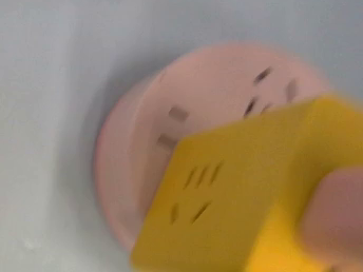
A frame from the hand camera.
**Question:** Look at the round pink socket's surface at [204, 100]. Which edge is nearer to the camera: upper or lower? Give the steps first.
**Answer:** Normal (right, down, forward): x=0.54, y=-0.21, z=-0.82
Result: lower

